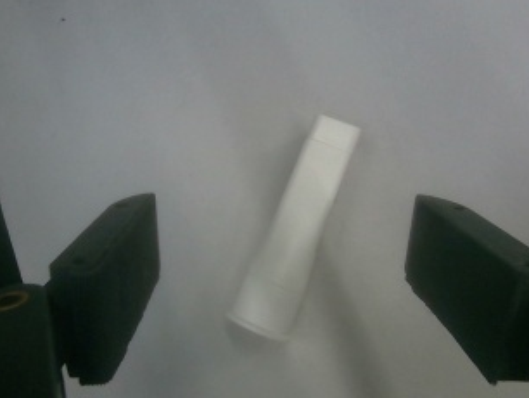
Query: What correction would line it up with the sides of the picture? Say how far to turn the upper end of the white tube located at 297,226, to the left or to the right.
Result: turn it 20 deg left
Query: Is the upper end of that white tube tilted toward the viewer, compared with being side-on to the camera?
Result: no
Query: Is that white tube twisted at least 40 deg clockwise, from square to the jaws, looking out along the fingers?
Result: no
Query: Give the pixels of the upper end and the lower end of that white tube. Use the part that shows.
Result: 337,119 and 257,335
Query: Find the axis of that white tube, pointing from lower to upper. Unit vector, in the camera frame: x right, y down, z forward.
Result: [0.36, -0.92, 0.18]
